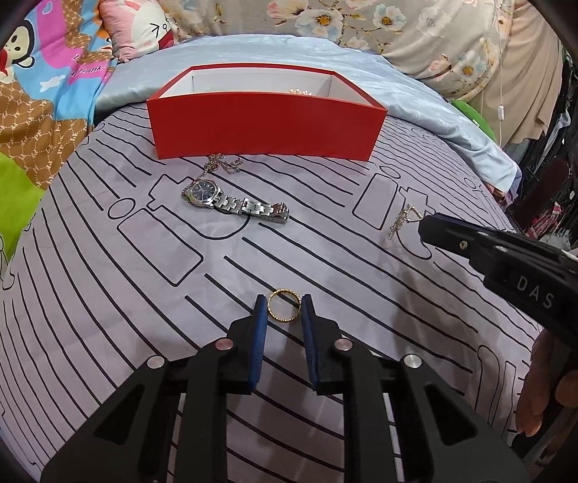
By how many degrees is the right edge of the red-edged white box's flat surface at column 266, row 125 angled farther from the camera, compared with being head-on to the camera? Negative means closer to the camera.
4
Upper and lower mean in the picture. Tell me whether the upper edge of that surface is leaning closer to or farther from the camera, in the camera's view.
Closer.
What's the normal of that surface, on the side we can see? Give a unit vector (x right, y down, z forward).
[0.13, 0.82, -0.56]
